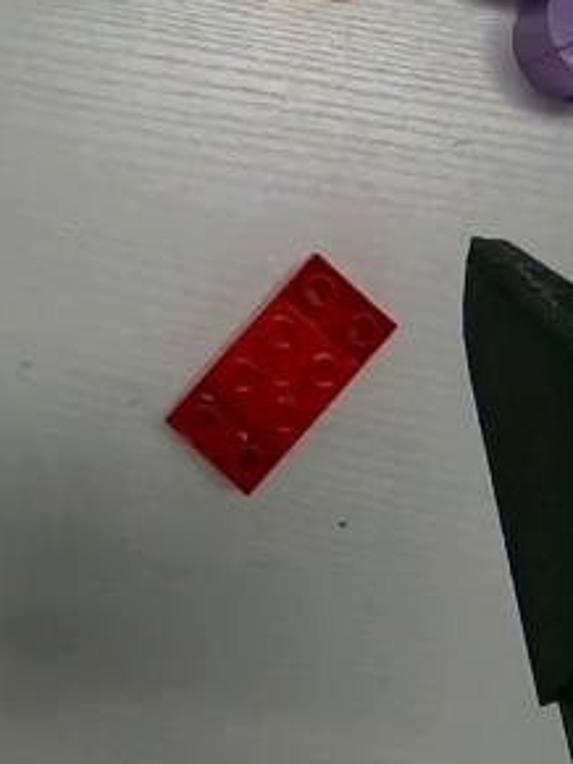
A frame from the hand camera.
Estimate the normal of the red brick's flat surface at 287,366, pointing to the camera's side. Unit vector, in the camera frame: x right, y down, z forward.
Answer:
[0.13, 0.10, -0.99]
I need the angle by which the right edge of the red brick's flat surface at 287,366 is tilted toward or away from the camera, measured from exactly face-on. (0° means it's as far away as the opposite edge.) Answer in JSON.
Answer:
{"direction": "away", "degrees": 7}
